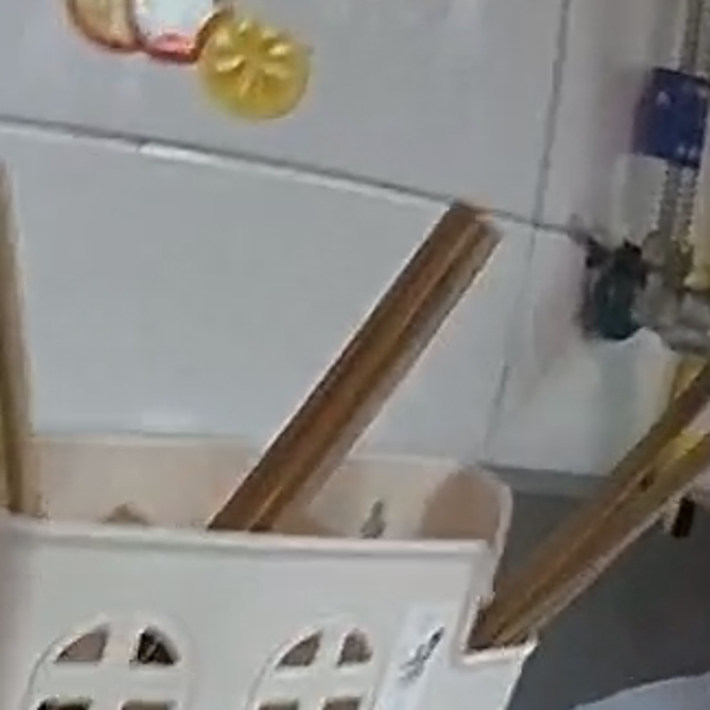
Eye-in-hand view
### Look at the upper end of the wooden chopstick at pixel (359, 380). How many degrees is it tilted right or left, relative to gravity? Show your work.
Ends: upper (482, 213); lower (230, 545)
Axis, lower to upper (right, down, forward): (0.61, -0.78, -0.12)
Up: (0.23, -0.96, -0.17)
Result: 24° right

